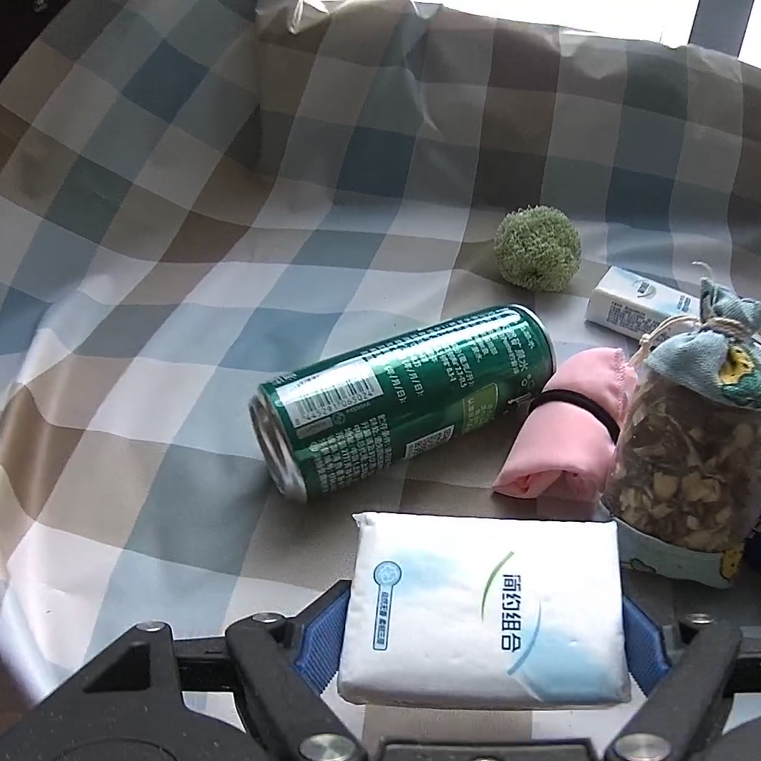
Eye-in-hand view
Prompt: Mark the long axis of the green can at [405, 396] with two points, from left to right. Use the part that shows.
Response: [264, 462] and [548, 334]

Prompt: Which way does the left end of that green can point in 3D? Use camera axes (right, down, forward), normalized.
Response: [-0.86, 0.37, -0.35]

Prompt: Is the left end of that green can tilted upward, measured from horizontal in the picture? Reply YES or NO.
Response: NO

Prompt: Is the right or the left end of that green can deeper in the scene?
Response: right

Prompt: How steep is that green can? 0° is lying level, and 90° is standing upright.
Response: 1 degree

